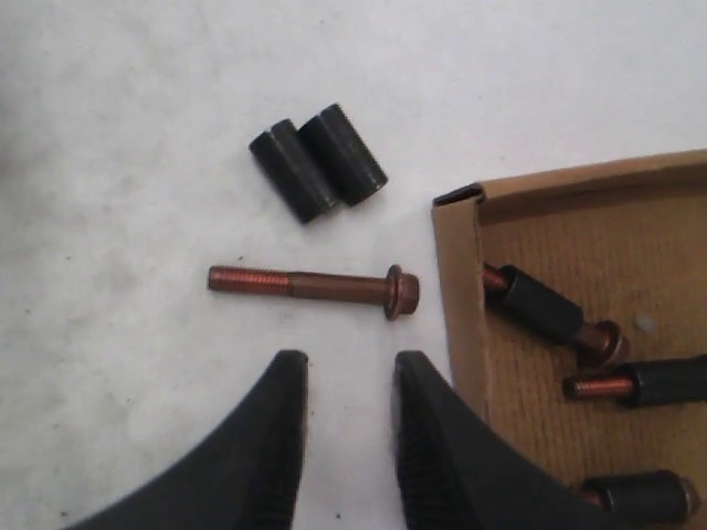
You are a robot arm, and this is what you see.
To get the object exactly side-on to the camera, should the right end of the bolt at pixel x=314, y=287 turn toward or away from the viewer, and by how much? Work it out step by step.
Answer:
Ends: right x=418, y=296; left x=208, y=277
Axis, left to right (right, down, forward): [0.98, 0.09, 0.20]
Result: turn it toward the viewer by 8 degrees
